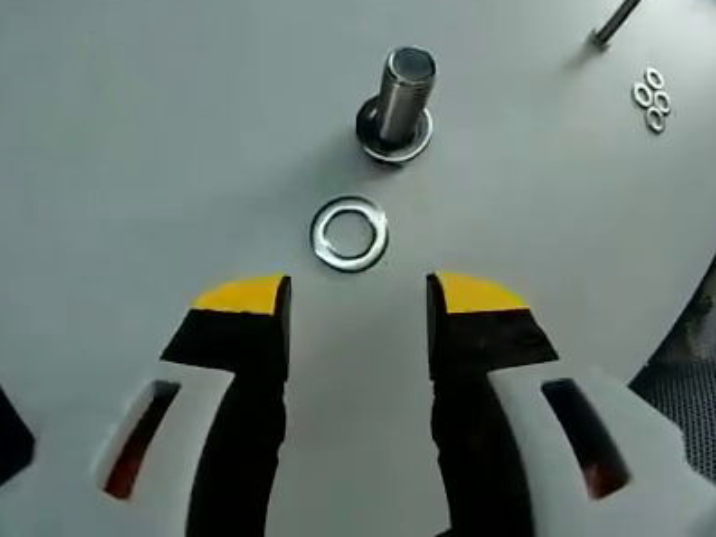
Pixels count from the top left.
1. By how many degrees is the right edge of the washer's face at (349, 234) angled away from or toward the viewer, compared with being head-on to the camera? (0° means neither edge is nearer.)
2 degrees away
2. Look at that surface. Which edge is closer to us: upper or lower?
lower
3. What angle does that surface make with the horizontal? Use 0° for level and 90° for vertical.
1 degree
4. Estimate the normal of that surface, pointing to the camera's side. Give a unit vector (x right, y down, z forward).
(0.05, -0.07, -1.00)
